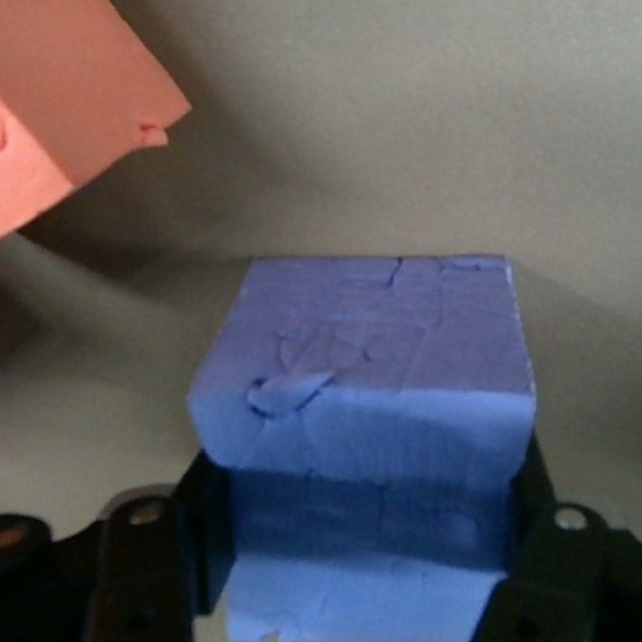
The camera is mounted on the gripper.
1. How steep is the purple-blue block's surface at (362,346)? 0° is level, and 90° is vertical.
88°.
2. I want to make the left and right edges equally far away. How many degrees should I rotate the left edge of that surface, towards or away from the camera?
Turn it 5° towards the camera.
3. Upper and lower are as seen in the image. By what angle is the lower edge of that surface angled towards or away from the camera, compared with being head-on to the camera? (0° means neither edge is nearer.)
58° towards.
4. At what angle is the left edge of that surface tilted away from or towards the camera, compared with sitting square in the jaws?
1° towards.
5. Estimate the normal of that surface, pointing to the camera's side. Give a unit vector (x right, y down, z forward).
[-0.07, -0.87, -0.49]
